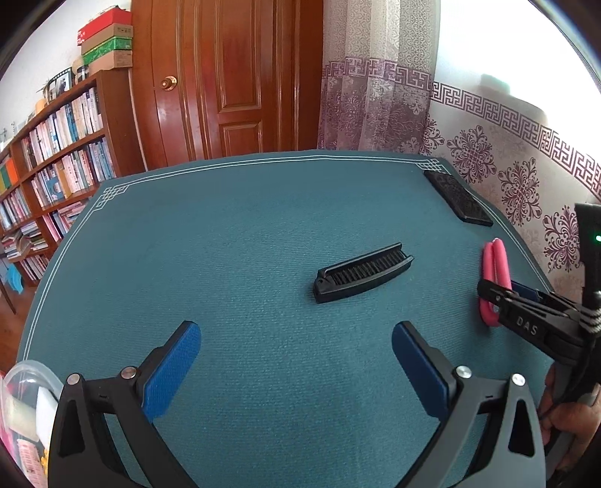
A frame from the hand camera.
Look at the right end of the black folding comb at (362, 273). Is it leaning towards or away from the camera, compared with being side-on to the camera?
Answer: Away from the camera
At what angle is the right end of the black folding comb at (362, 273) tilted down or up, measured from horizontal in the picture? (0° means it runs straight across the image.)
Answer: 23 deg up
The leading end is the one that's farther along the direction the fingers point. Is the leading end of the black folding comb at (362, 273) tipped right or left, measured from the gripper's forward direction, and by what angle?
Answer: 69 deg right
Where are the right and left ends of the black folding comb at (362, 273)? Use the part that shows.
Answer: (411, 251) and (312, 293)
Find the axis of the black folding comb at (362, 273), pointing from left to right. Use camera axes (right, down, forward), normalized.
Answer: x=0.91, y=-0.28, z=0.32
